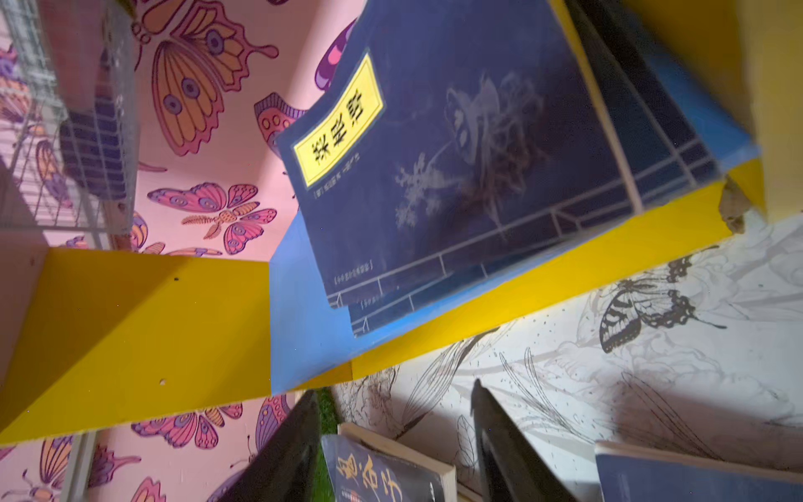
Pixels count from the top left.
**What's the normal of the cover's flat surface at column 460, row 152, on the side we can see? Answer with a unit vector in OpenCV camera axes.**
(-0.72, 0.14, -0.68)

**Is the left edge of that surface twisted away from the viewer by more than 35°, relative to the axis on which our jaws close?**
Yes.

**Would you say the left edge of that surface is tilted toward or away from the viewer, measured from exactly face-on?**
Away.

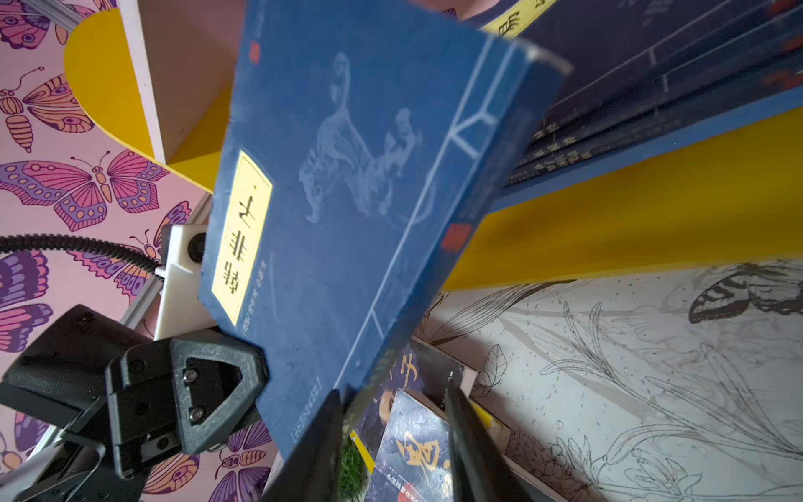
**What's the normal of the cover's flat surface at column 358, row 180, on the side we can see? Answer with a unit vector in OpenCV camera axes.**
(-0.64, 0.17, -0.75)

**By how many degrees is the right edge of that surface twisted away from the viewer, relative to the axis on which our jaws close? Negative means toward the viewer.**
-42

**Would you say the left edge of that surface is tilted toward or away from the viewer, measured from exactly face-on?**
Away.

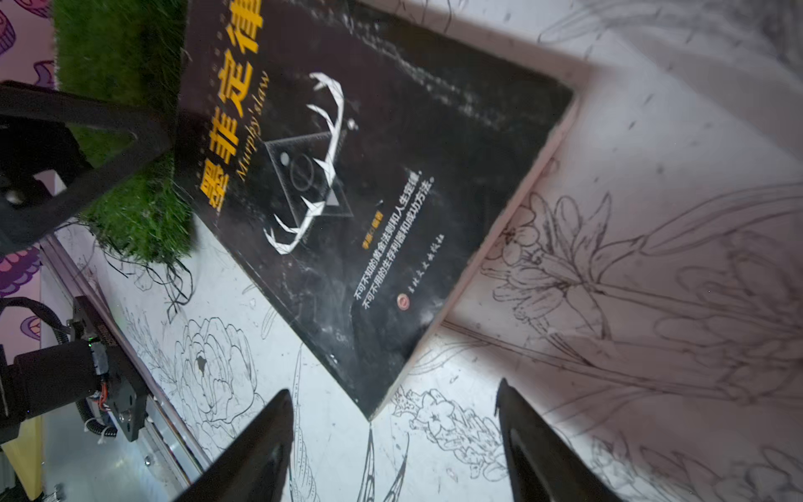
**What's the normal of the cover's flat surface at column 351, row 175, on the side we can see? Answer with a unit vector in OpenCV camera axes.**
(-0.49, 0.12, -0.86)

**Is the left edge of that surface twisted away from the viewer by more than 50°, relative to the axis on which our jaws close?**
No.

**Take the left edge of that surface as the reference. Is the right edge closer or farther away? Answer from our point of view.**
Closer.

